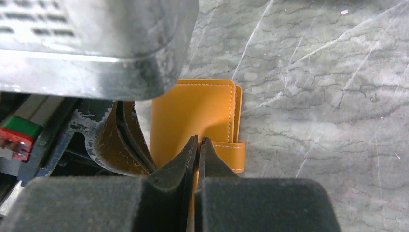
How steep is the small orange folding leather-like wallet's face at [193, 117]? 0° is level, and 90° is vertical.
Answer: 1°.
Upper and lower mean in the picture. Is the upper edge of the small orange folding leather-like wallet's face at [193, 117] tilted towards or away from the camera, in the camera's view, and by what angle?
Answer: Towards by 2°.
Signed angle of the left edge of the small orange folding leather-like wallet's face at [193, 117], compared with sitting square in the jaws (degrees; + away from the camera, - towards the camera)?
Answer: 21
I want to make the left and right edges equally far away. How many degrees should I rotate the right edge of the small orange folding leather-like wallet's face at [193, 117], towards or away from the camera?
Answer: Turn it away from the camera by 25°.
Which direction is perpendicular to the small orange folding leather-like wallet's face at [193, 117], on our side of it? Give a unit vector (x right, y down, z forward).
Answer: [-0.38, 0.03, -0.92]
